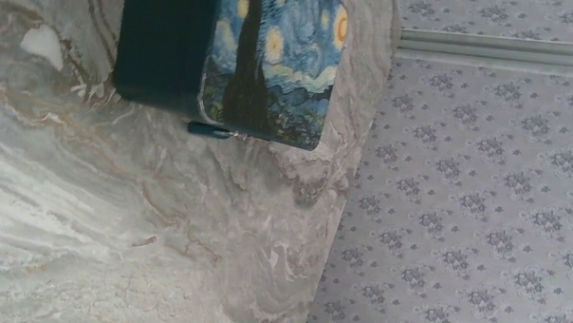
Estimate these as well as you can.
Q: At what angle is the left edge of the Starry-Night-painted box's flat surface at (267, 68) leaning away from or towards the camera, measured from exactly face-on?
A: 57 deg towards the camera
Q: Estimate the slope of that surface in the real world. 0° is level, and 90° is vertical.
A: 0 deg
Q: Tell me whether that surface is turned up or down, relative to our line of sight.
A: down
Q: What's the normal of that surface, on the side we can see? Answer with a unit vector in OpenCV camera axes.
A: (0.86, 0.21, -0.47)
